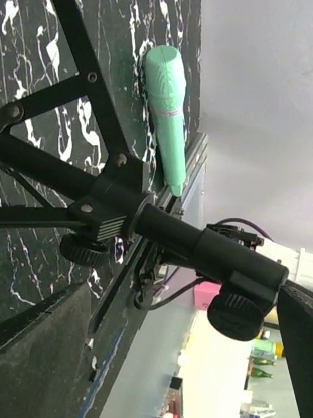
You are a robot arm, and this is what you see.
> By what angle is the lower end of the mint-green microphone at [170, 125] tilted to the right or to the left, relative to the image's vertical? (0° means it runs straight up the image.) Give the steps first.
Ends: lower [177, 197]; upper [161, 46]
Result: 6° right
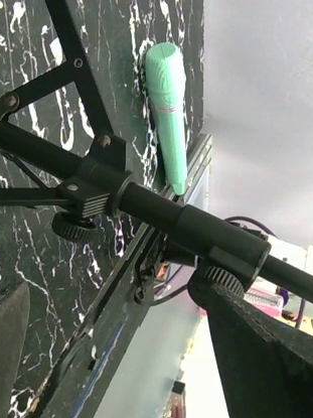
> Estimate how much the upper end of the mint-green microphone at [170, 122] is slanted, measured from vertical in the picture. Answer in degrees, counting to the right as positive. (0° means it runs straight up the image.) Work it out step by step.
Ends: upper [160, 43]; lower [179, 195]
Result: -7
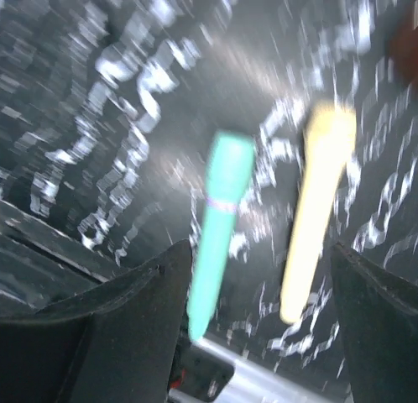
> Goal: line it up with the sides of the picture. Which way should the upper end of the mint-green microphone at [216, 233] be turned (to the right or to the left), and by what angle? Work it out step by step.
Ends: upper [236, 133]; lower [195, 340]
Result: Turn it 11° left
